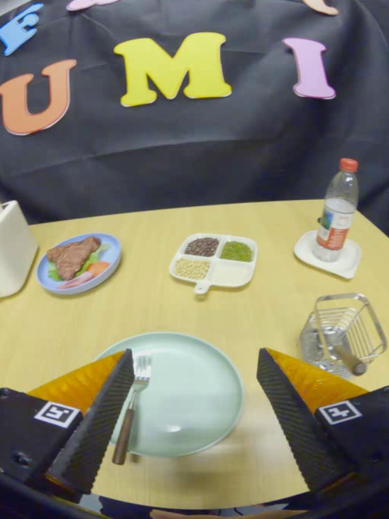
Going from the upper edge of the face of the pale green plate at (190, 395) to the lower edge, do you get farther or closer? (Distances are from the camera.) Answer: closer
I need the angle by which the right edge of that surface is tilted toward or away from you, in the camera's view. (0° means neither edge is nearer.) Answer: toward me by 8 degrees
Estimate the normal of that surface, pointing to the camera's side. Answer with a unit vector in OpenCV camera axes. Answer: (-0.11, -0.77, -0.63)
